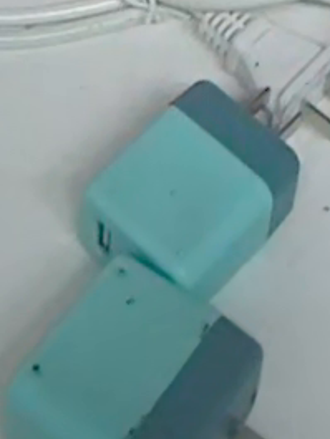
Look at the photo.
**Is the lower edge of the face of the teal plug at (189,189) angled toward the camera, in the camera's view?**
yes

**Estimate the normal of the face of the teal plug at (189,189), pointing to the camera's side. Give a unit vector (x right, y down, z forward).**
x=0.01, y=-0.49, z=-0.87

